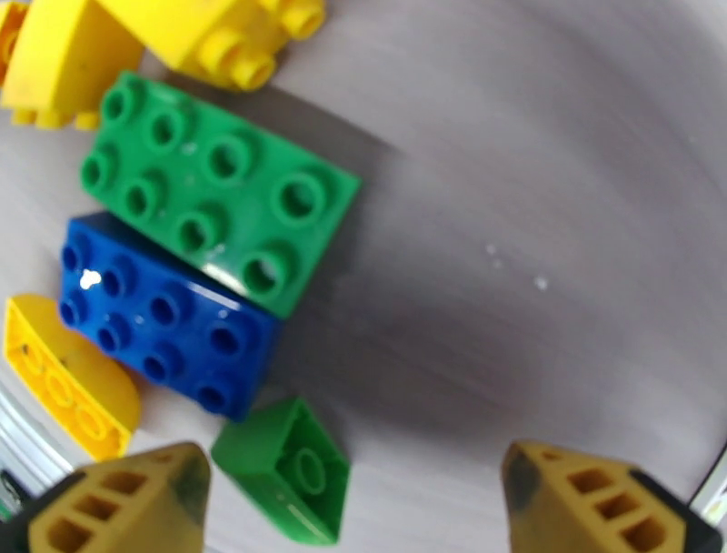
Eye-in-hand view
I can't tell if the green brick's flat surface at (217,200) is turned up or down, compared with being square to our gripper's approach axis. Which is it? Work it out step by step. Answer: Normal (right, down, forward): x=-0.04, y=0.24, z=-0.97
Fingers: x=0.00, y=-0.45, z=0.89
Result: Up
